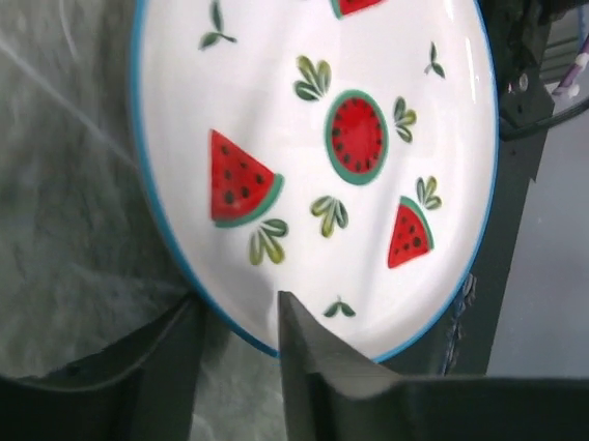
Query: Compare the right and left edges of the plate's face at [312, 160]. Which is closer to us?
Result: the left edge
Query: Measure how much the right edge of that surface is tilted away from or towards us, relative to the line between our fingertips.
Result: 33 degrees away from us
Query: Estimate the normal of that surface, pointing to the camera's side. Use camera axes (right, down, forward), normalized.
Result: x=0.61, y=0.00, z=-0.79
